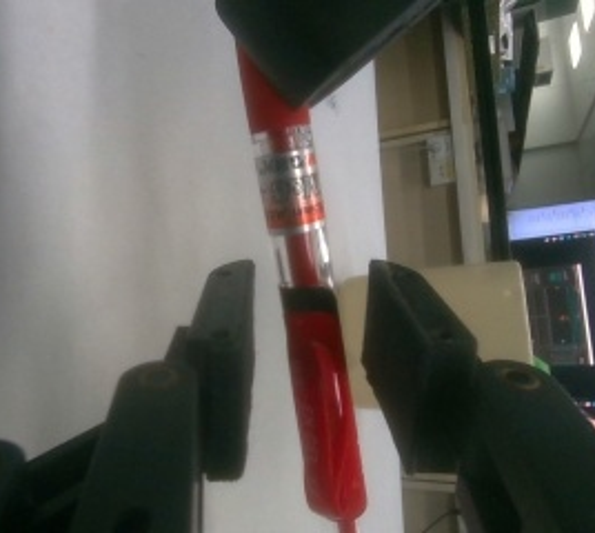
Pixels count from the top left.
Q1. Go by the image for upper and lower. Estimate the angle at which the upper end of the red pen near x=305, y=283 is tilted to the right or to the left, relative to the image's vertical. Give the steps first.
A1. Ends: upper x=267, y=44; lower x=344, y=532
Result: 9 deg left.

